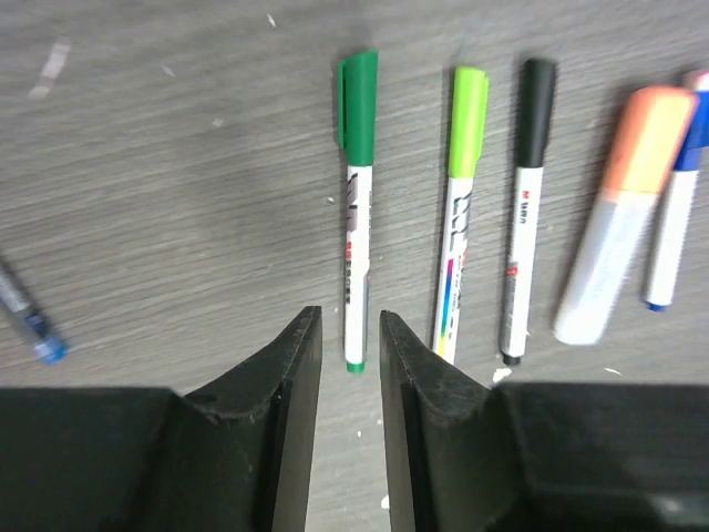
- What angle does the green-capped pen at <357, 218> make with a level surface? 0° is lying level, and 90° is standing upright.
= 0°
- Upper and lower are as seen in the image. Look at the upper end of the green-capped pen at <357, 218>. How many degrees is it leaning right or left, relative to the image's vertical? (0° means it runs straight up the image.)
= 0°
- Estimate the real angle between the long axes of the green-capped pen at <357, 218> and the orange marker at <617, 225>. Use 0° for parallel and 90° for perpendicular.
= 6°
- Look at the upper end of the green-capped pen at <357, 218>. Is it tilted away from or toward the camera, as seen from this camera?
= Toward
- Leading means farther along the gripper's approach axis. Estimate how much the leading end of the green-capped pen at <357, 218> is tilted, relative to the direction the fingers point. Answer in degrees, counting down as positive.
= -62
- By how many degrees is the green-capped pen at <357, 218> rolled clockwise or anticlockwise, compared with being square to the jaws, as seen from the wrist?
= 1° anticlockwise
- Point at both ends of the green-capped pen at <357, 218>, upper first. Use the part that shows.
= <358, 51> and <356, 372>
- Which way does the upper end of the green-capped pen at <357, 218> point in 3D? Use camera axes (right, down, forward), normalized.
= [0.00, -0.93, -0.37]
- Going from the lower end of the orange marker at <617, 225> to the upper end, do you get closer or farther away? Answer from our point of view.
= Closer
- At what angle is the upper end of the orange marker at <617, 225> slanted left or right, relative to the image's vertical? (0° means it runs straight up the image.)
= 20° right
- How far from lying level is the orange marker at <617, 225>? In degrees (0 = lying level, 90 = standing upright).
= 3°
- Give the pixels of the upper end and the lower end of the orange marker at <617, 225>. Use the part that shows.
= <667, 86> and <572, 345>
